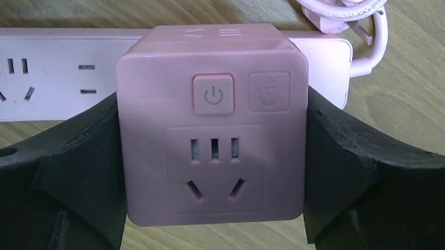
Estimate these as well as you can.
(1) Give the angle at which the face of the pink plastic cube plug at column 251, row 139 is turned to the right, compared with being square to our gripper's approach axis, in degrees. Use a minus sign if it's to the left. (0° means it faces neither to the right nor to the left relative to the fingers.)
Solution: 4
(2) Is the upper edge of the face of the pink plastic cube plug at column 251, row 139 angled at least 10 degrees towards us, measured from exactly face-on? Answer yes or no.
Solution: yes
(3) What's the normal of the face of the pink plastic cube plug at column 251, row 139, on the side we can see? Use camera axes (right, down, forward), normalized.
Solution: x=0.03, y=0.37, z=-0.93
